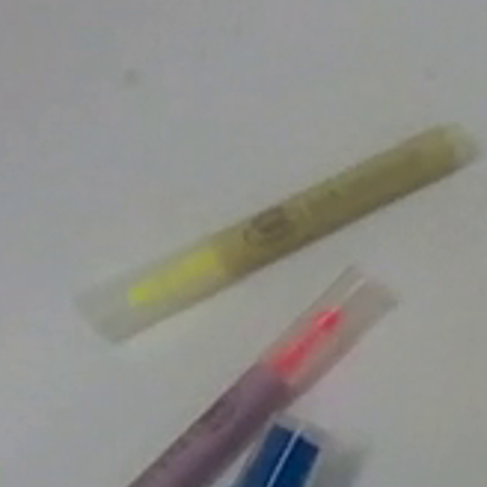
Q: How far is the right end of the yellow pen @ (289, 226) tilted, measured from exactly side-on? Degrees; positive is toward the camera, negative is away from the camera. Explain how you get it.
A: Ends: right (470, 135); left (92, 324)
Axis, left to right (right, down, forward): x=0.86, y=-0.50, z=0.04
Result: -4
